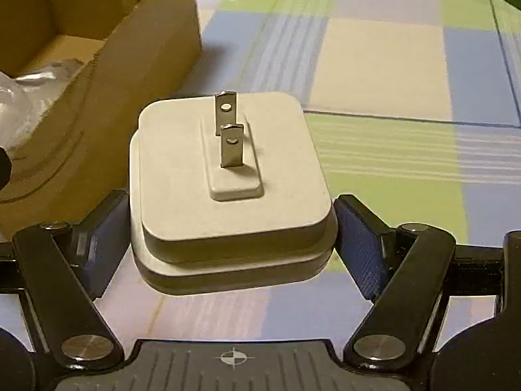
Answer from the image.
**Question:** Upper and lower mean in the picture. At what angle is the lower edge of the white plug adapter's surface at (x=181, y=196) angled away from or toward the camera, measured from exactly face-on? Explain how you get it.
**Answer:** Normal (right, down, forward): x=0.05, y=-0.59, z=-0.81
Result: 36° toward the camera

